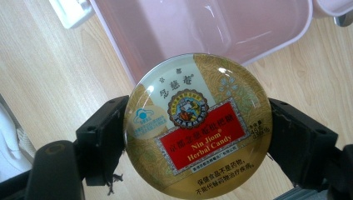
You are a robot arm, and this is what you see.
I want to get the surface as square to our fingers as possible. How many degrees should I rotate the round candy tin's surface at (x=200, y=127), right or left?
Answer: Turn it left by 2 degrees
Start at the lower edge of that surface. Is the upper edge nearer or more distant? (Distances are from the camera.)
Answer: Nearer
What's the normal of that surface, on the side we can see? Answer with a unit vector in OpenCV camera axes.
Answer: (0.05, 0.14, -0.99)
